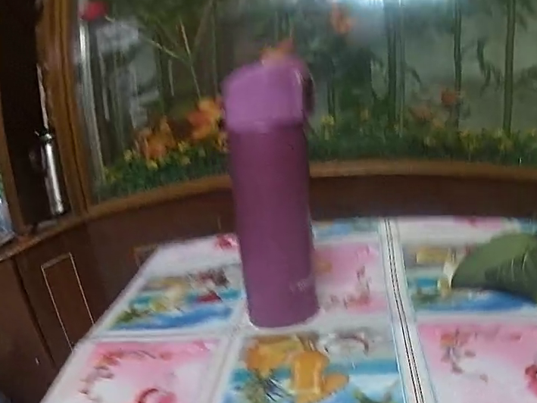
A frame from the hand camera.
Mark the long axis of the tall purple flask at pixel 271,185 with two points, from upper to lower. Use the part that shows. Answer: 269,46 and 281,327
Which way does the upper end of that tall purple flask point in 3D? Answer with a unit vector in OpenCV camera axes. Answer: x=-0.08, y=-0.96, z=-0.25
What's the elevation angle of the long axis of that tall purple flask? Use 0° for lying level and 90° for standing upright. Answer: 88 degrees.
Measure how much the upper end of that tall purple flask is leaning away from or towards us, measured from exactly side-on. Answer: Towards us by 14 degrees.
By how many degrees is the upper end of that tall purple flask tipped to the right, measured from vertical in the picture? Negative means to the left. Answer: -2
